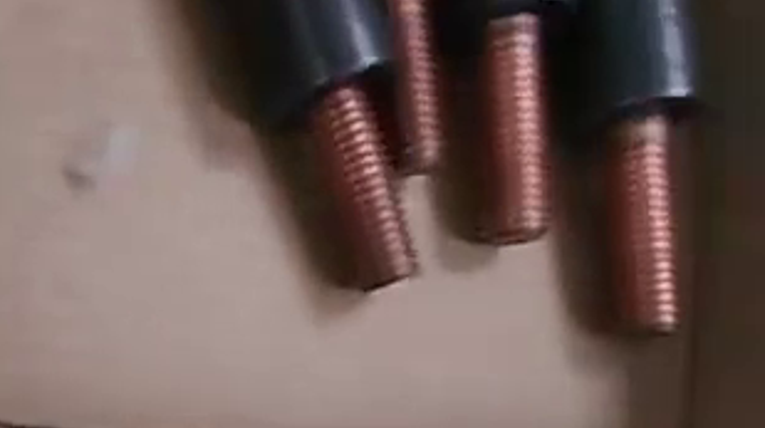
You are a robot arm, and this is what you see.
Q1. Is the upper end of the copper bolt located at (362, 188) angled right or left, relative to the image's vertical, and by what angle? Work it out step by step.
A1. Ends: upper (329, 90); lower (393, 282)
Result: 19 degrees left

